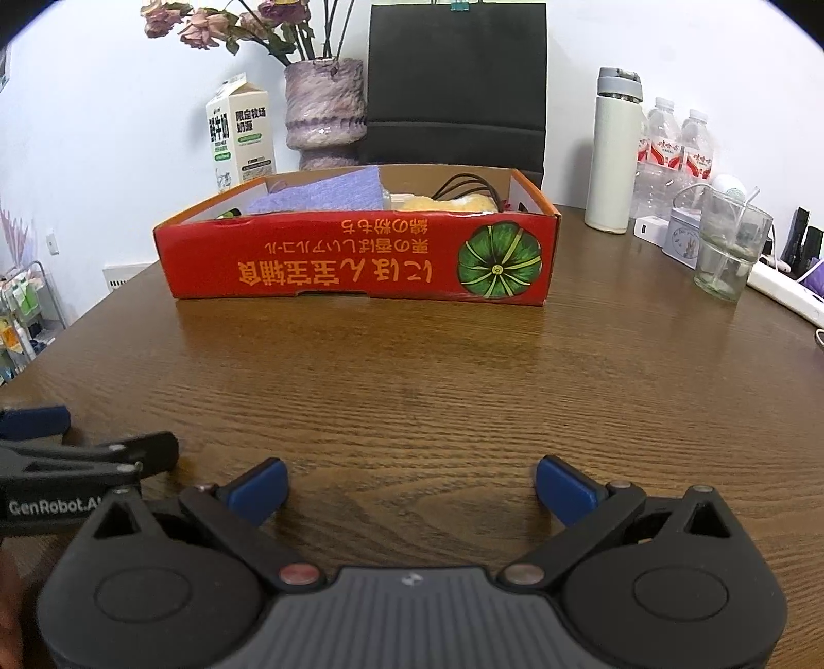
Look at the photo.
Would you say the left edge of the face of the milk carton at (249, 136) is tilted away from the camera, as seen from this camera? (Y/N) N
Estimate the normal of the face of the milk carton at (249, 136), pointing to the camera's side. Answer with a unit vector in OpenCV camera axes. (0.82, 0.29, -0.50)
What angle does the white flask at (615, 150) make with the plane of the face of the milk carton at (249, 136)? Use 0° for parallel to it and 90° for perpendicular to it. 2°
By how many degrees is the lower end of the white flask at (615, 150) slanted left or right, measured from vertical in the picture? 7° left
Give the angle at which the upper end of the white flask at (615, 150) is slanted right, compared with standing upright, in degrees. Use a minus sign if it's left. 1
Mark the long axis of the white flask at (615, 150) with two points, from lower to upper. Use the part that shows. (602, 231) and (621, 68)
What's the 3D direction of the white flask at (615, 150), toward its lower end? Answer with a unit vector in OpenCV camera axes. (-0.01, 0.85, 0.52)
